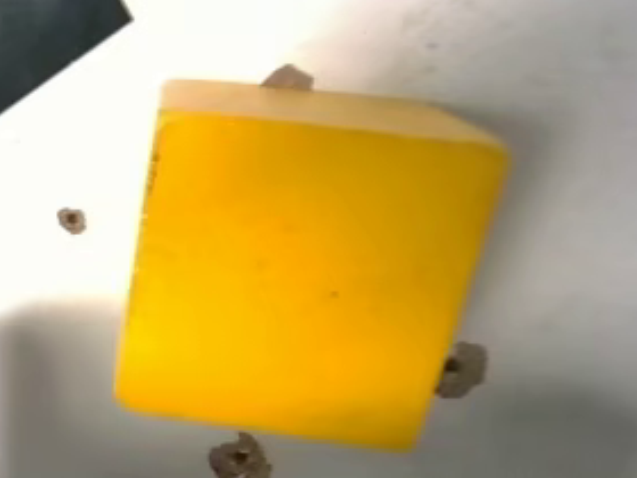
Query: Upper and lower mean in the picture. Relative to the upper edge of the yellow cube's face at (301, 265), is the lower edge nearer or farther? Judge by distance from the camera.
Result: Farther
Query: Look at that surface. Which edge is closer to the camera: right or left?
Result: Left
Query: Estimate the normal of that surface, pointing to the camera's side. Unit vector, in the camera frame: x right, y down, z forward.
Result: [0.16, 0.24, -0.96]
